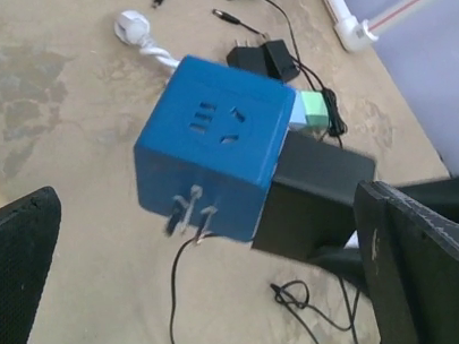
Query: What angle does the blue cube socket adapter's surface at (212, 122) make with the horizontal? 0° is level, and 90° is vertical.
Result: 31°
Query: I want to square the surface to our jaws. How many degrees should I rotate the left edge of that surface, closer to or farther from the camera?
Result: Turn it farther from the camera by 7°
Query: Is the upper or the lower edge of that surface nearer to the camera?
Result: Lower
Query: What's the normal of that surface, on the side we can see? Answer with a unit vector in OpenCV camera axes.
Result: x=0.11, y=-0.48, z=-0.87
